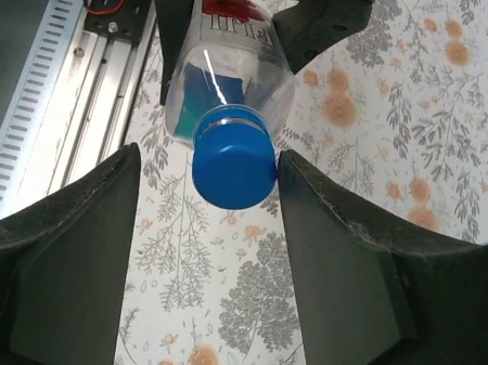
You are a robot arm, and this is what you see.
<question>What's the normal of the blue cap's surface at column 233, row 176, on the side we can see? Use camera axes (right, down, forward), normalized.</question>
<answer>x=0.12, y=0.60, z=-0.79</answer>
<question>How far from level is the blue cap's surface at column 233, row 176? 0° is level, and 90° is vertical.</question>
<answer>46 degrees.</answer>
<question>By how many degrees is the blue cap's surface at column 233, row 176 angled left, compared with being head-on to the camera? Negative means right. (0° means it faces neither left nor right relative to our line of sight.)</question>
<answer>-7</answer>
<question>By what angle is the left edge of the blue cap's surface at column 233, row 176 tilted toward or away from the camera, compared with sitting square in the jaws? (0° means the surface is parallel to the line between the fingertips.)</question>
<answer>4 degrees toward the camera.</answer>
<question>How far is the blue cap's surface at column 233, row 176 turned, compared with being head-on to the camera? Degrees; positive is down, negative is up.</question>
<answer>36</answer>
